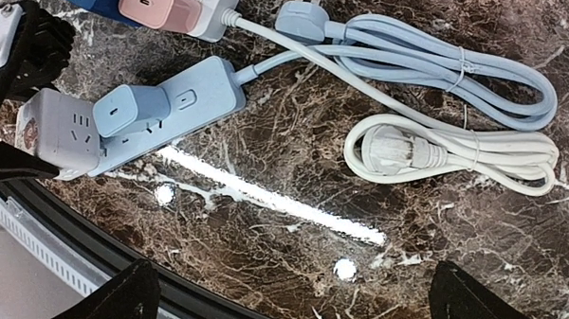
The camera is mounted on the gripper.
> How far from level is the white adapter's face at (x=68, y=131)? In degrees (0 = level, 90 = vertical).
86 degrees
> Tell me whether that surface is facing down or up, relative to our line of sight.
up
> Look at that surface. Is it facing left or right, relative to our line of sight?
right
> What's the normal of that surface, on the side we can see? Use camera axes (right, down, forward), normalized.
(0.90, -0.27, -0.33)
